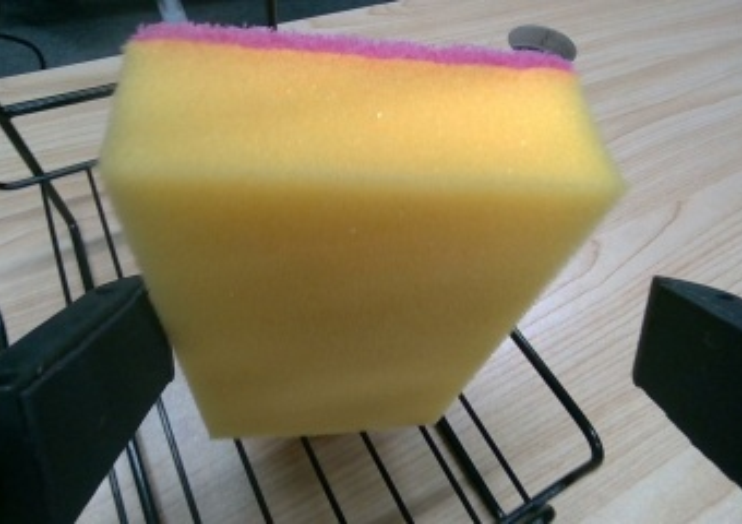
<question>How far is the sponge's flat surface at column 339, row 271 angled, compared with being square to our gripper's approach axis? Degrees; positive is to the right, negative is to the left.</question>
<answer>3</answer>
